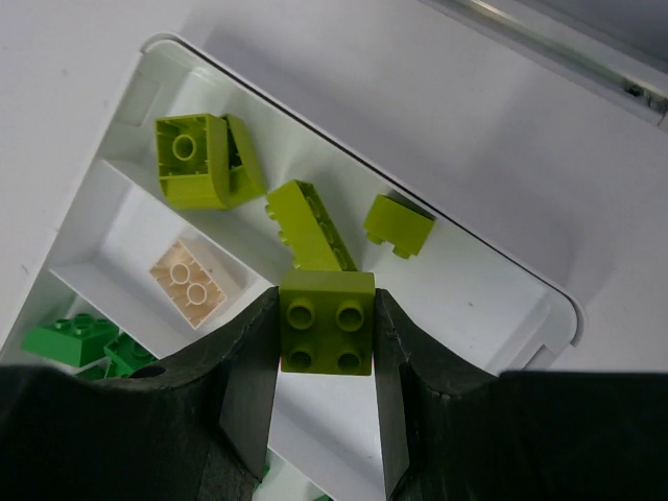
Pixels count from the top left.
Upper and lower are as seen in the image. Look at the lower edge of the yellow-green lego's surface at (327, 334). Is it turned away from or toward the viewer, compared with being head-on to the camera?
Away
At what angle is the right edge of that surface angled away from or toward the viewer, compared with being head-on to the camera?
Toward by 4 degrees
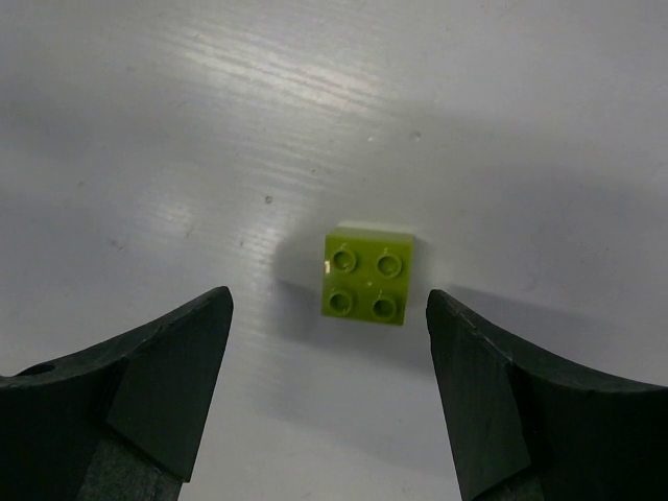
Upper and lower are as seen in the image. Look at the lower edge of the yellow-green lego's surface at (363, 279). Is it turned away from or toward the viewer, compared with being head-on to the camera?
Away
